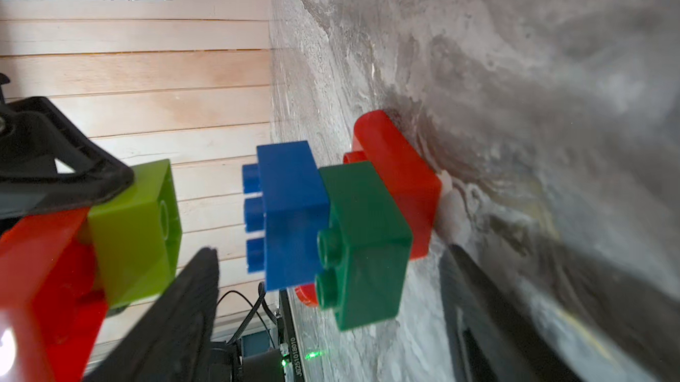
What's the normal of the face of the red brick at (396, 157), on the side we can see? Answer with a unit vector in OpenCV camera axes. x=0.06, y=-0.74, z=-0.67
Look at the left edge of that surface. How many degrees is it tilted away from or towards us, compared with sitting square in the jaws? towards us by 2 degrees
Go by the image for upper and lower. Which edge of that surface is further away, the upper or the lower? the upper edge
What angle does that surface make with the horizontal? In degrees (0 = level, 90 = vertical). 89 degrees
